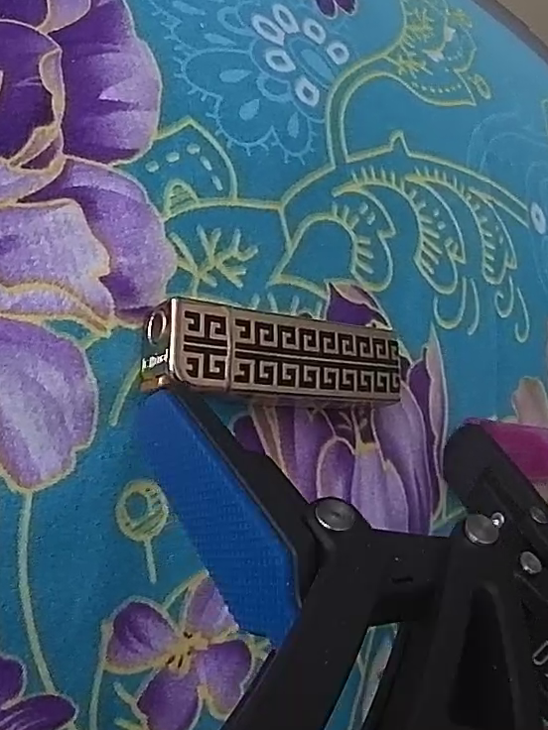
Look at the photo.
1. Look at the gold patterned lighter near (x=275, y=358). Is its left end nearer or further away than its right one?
nearer
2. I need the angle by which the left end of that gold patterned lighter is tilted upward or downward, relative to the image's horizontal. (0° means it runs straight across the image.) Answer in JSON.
{"direction": "up", "degrees": 8}
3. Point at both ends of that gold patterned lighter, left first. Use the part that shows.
(x=144, y=338) and (x=403, y=375)
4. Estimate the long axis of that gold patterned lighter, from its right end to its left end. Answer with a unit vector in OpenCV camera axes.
x=-0.79, y=-0.13, z=-0.60
